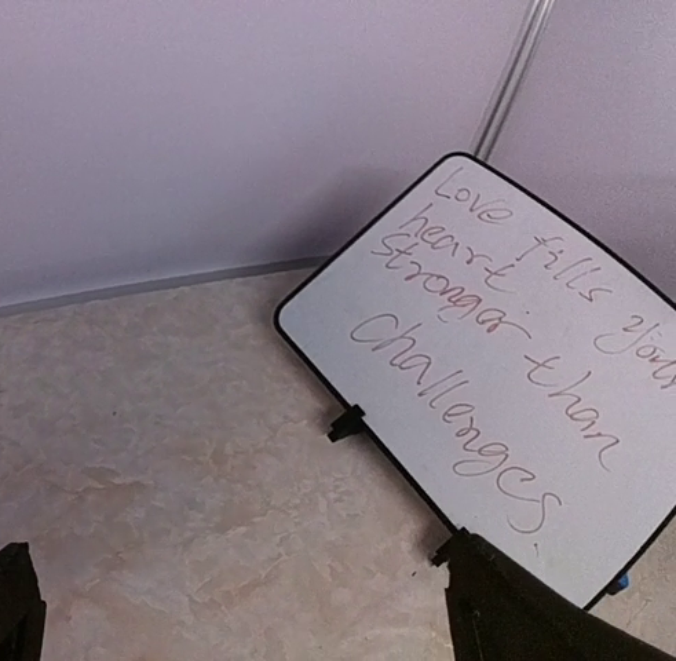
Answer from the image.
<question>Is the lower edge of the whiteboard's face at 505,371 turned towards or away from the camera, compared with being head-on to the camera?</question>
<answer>Towards the camera</answer>
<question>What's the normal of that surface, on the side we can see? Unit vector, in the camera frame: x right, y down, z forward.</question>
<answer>x=-0.25, y=-0.41, z=-0.88</answer>
